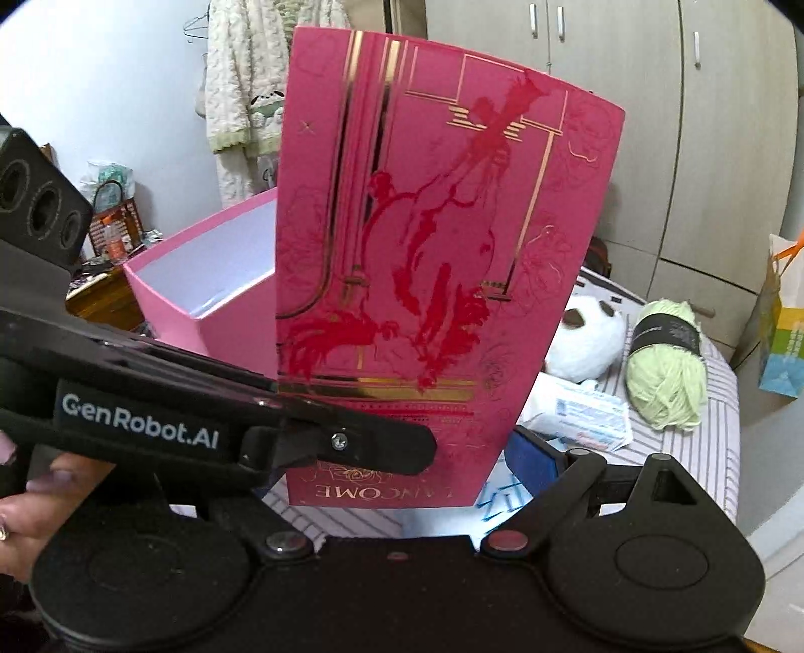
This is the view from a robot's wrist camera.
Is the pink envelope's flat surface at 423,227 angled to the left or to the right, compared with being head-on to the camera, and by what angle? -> 9 deg to the right.
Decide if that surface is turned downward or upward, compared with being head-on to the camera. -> Downward.
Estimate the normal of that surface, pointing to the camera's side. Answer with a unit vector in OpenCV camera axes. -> (0.10, 0.50, -0.86)
